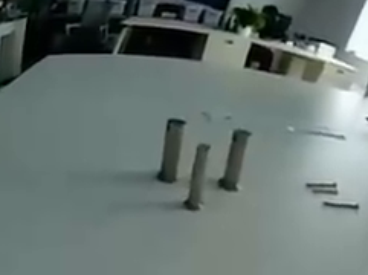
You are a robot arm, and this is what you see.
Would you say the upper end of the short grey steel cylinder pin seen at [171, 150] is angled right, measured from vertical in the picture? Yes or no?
yes

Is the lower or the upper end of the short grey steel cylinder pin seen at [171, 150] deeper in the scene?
the lower end

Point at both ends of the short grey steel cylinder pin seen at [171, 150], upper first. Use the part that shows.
[176, 118] and [167, 182]

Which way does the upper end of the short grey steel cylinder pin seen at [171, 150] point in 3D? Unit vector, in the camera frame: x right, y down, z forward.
x=0.14, y=-0.92, z=-0.36

